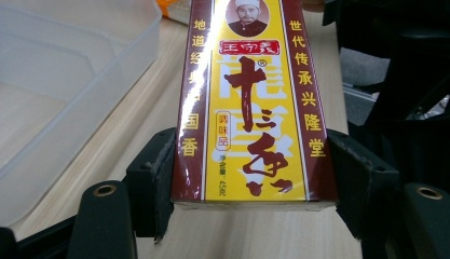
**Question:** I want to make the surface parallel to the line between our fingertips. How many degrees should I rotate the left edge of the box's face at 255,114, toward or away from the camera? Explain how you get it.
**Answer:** Normal (right, down, forward): [-0.01, -0.42, -0.91]
Line between the fingertips: [1.00, 0.00, -0.02]
Result: 0°

